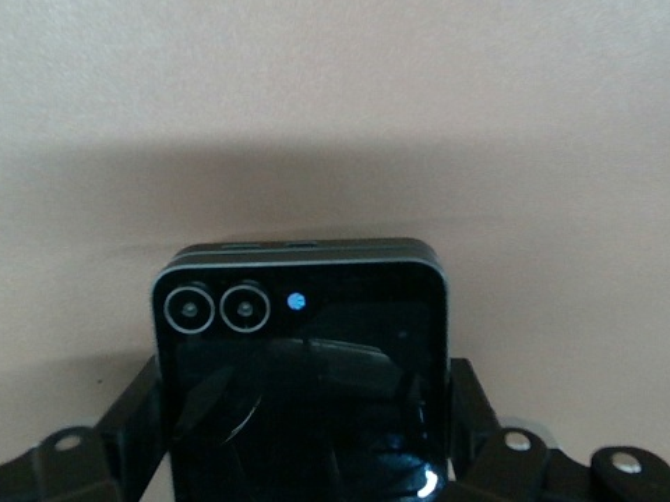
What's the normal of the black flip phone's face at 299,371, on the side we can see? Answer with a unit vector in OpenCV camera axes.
[0.02, 0.25, -0.97]

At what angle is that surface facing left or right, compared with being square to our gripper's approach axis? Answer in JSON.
{"direction": "right", "degrees": 2}

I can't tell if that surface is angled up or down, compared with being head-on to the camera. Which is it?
Down

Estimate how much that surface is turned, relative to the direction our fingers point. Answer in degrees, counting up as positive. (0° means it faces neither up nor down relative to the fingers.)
-1

